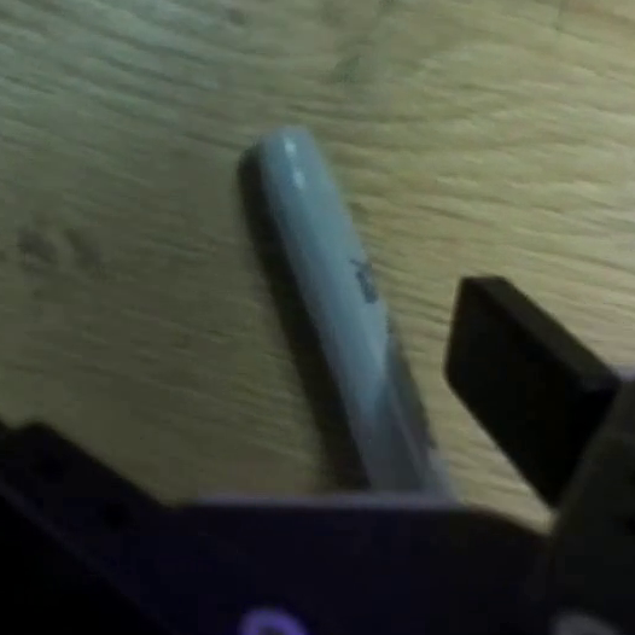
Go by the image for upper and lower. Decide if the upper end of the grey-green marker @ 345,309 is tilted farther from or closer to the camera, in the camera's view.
closer

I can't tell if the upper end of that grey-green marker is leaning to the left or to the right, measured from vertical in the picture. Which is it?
left

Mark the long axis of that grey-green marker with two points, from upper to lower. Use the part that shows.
275,130 and 421,505

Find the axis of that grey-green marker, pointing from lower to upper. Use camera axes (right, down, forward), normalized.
[-0.33, -0.93, -0.14]

